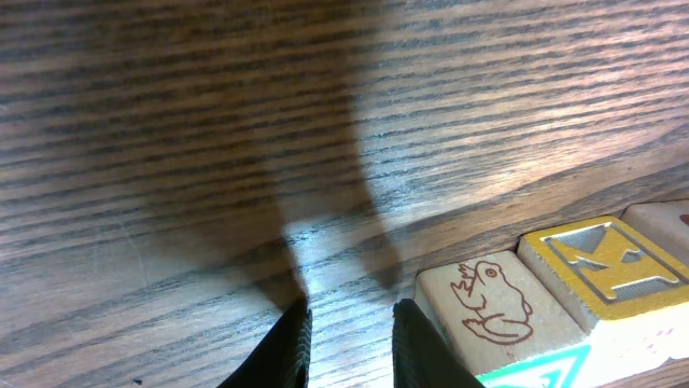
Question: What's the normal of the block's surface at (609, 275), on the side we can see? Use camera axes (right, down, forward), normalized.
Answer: (-0.08, -0.81, -0.58)

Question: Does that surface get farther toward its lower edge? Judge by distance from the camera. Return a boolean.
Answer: False

